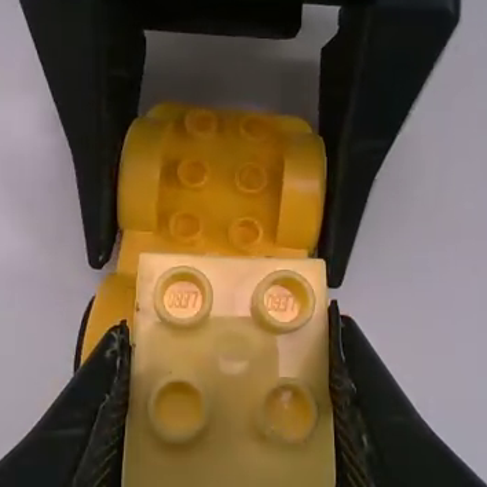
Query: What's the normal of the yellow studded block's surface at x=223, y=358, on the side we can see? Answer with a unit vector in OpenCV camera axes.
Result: x=0.05, y=-0.23, z=-0.97
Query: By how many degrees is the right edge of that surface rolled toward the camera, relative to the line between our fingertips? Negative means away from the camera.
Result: 1
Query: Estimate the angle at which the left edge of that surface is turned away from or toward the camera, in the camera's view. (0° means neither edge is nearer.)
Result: toward the camera by 1°
